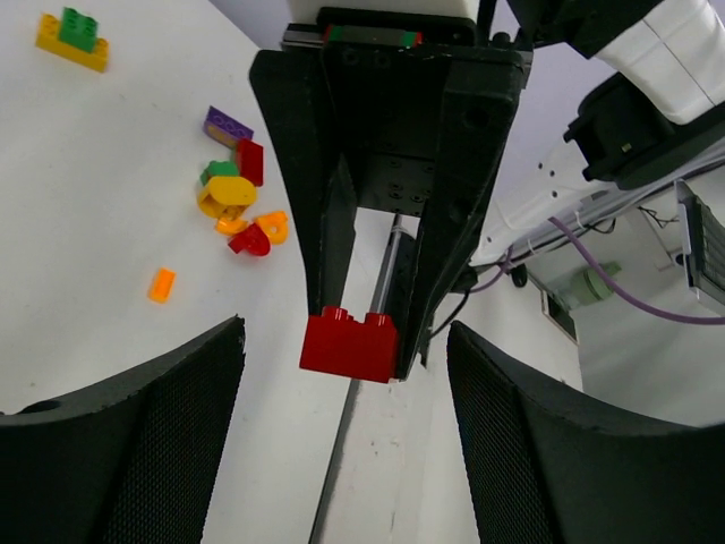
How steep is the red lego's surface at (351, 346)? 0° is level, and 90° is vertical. 48°
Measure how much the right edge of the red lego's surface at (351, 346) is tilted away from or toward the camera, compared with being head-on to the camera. 6° toward
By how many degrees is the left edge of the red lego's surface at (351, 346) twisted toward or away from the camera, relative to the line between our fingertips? 4° away
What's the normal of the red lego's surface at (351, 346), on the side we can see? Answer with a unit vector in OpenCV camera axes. x=-0.08, y=-0.29, z=-0.95
